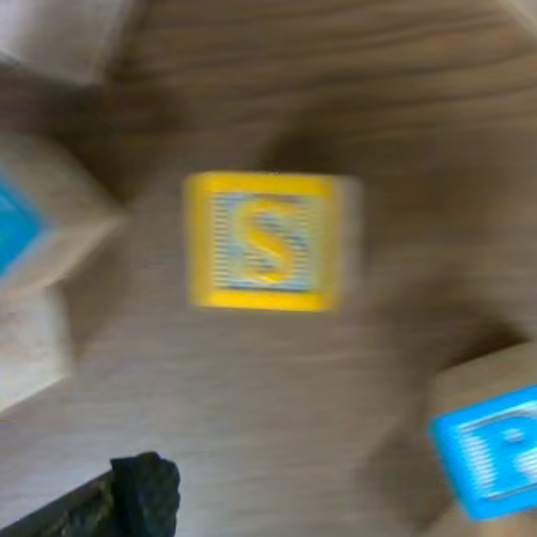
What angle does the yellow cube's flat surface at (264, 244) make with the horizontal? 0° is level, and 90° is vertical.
0 degrees.

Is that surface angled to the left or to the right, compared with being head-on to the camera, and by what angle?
Left by 19 degrees.

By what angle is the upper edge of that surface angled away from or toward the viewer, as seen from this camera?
Toward by 6 degrees.

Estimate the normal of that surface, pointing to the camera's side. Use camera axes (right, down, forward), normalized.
[-0.32, 0.14, -0.93]

